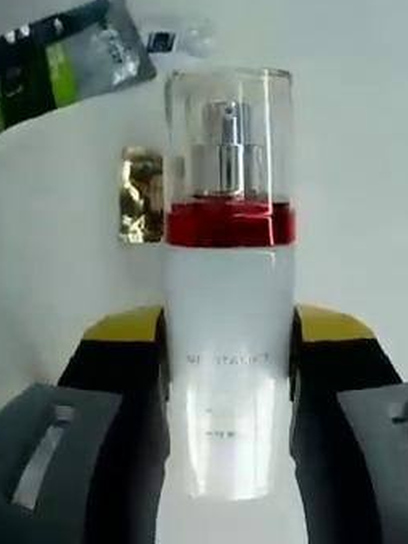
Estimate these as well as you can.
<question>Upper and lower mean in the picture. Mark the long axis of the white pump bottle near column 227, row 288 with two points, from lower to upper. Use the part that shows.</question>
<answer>column 233, row 500 and column 223, row 69</answer>
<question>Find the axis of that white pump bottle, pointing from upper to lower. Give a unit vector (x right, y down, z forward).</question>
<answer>x=0.03, y=0.95, z=0.30</answer>
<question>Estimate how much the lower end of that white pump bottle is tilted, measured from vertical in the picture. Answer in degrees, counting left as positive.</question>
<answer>-1</answer>
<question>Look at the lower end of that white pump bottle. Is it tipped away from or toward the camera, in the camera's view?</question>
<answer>Away</answer>
